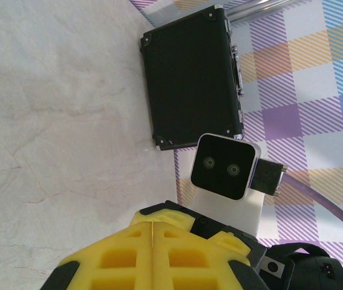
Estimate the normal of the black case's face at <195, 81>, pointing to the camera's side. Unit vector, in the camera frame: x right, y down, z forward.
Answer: (-0.41, 0.08, -0.91)
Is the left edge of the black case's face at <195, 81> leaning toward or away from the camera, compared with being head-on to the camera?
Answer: away from the camera
